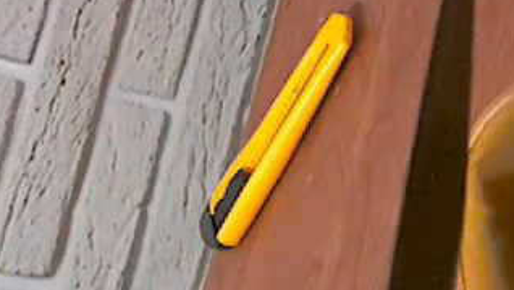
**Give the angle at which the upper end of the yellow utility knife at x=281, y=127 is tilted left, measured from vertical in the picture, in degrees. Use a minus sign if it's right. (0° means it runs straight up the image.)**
-31

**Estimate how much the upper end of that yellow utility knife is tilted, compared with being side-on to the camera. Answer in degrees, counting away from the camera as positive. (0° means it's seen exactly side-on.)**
-31

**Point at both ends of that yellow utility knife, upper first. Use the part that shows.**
x=350, y=15 and x=211, y=243

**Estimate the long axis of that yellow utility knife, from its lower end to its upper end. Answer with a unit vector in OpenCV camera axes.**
(0.46, -0.72, -0.52)

